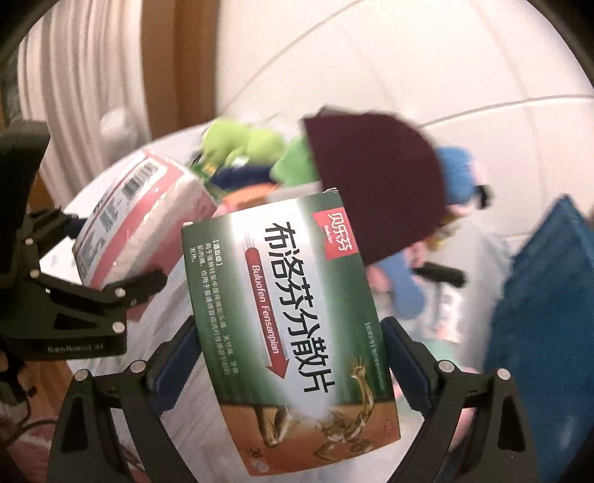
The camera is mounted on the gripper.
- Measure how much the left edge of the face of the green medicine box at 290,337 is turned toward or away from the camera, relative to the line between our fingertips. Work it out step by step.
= Normal (right, down, forward): [0.02, -0.31, -0.95]
Line between the fingertips: [1.00, 0.00, 0.02]
Result: 0°
